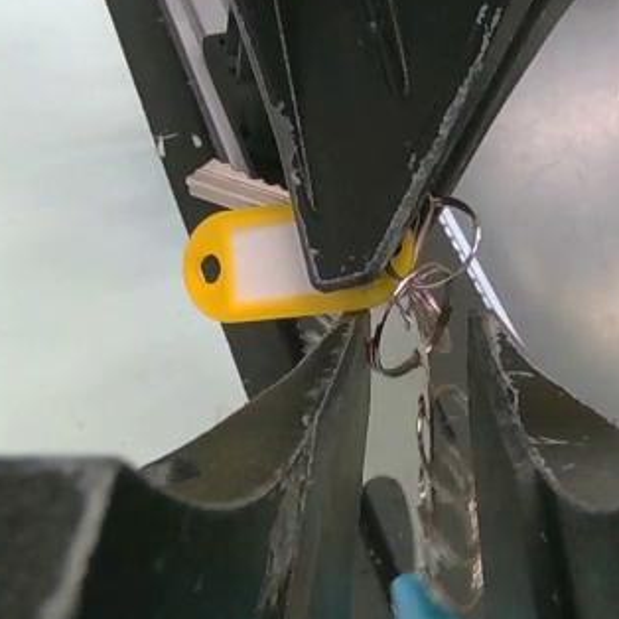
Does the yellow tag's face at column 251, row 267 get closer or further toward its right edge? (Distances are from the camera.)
Closer
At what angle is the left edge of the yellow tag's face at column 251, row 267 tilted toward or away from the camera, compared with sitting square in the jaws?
20 deg away from the camera
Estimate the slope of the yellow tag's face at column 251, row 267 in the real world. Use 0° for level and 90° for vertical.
49 deg
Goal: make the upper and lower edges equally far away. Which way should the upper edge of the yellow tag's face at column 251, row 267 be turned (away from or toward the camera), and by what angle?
Turn it 6 deg away from the camera
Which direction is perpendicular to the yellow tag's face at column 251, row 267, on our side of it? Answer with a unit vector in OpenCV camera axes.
x=-0.48, y=0.13, z=-0.87
